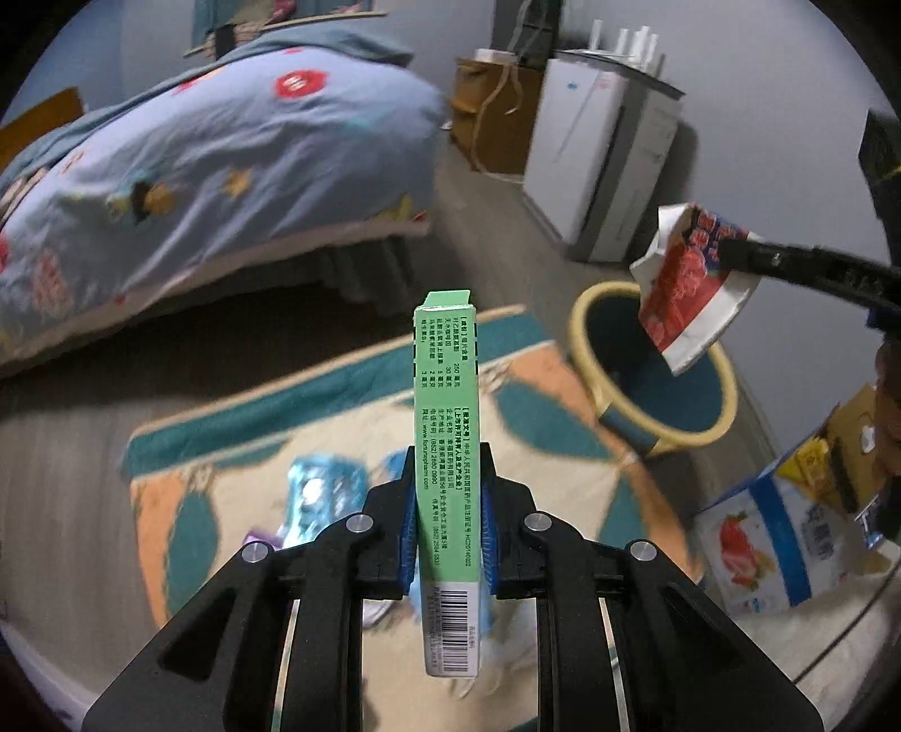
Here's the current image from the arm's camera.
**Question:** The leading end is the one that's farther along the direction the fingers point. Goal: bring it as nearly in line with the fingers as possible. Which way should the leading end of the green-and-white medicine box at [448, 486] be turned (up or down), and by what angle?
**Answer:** Turn it down by 64 degrees

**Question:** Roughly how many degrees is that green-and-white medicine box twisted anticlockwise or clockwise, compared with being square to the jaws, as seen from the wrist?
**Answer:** Anticlockwise by 1 degree

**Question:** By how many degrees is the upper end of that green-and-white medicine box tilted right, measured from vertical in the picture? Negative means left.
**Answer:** -1

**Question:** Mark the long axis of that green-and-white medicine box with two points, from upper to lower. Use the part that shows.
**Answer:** [445, 290] and [451, 677]

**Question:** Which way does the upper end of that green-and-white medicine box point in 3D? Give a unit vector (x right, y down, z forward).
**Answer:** (-0.02, -0.98, 0.20)

